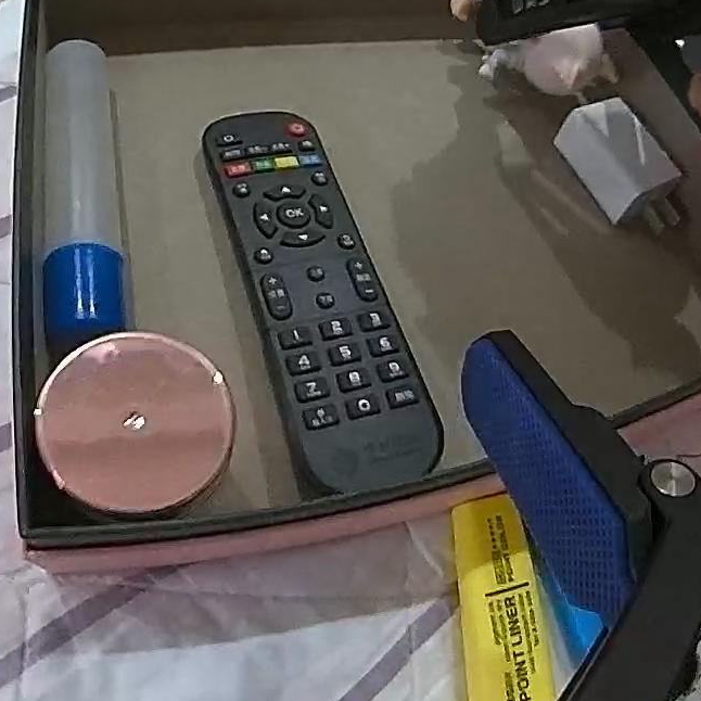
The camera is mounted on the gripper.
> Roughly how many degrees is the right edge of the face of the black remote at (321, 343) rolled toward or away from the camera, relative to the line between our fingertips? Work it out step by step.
Normal (right, down, forward): [0.22, -0.45, -0.87]
Line between the fingertips: [0.96, -0.04, 0.26]
Result: 0°.
